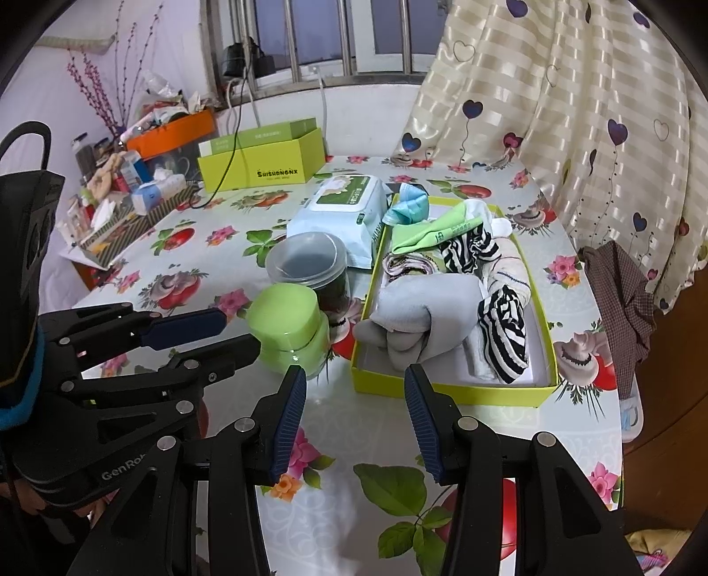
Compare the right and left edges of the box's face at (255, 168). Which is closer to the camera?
Right
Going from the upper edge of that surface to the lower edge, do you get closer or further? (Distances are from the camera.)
Further
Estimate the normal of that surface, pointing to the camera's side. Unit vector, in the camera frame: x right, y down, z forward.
[-0.19, 0.68, -0.71]
